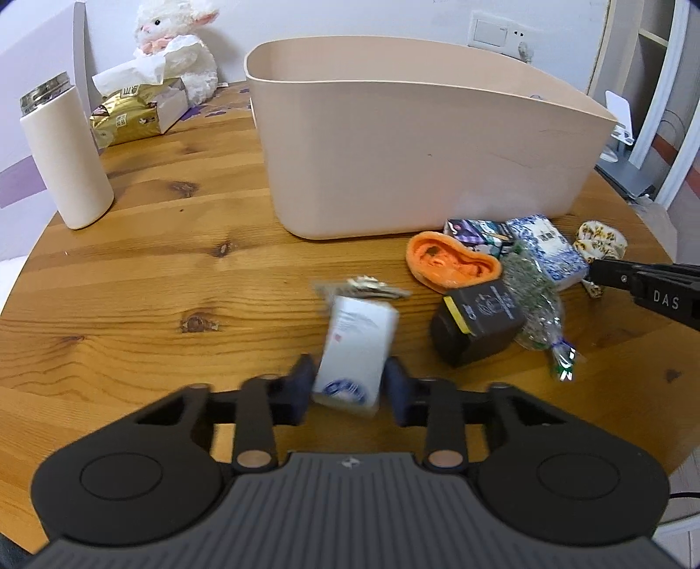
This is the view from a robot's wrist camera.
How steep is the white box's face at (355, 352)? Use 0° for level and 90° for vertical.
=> 4°
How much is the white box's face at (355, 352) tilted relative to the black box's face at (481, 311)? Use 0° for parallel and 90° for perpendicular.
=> 4°
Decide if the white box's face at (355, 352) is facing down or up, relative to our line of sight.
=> Up
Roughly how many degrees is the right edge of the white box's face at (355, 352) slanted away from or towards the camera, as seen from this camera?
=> 0°
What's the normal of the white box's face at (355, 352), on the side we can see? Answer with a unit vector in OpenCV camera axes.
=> (-0.02, -0.59, -0.81)
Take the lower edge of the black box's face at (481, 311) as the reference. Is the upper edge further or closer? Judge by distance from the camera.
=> Further
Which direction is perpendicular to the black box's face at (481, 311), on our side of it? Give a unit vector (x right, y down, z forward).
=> (0.04, -0.62, -0.78)
